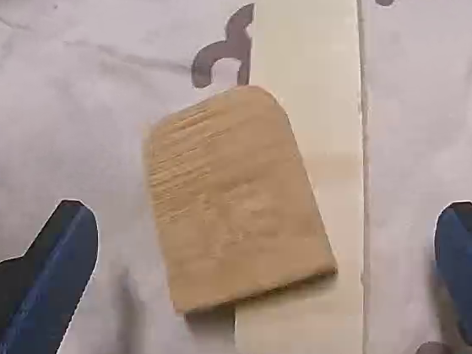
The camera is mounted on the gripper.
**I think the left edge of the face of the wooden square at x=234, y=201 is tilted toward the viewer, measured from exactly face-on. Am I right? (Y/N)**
N

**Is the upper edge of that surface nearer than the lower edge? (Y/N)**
N

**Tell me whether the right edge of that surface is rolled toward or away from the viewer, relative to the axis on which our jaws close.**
toward

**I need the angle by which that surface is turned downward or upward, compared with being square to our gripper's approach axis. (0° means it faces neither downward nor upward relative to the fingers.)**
42° up

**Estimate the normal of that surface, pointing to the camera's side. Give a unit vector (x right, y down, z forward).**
x=-0.28, y=-0.26, z=-0.92

